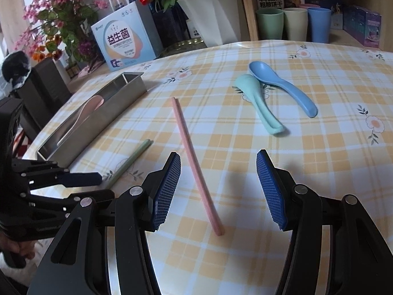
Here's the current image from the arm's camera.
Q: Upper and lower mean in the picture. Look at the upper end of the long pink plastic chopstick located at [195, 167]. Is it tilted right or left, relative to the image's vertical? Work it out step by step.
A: Ends: upper [173, 96]; lower [220, 235]
Result: Left.
